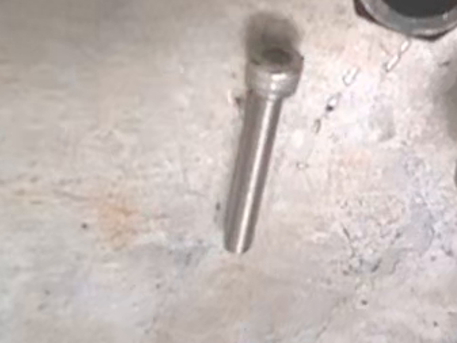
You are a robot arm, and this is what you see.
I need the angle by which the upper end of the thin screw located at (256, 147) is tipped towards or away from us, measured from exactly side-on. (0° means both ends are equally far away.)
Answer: towards by 35°
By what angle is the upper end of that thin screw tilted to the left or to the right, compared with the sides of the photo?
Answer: right by 11°
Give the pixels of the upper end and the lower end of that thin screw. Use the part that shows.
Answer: (276, 45) and (235, 252)
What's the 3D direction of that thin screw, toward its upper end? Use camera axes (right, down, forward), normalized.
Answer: (0.14, -0.80, -0.59)
